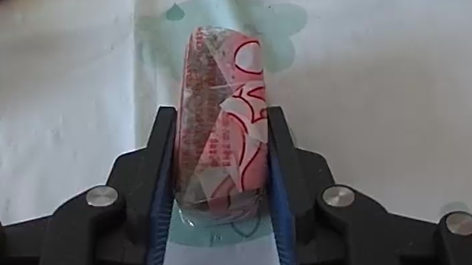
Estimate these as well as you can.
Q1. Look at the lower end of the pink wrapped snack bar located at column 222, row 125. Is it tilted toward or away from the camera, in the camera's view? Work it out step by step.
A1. Ends: lower column 219, row 222; upper column 225, row 27
Axis, upper to lower (right, down, forward): [-0.02, 0.96, -0.27]
Result: toward

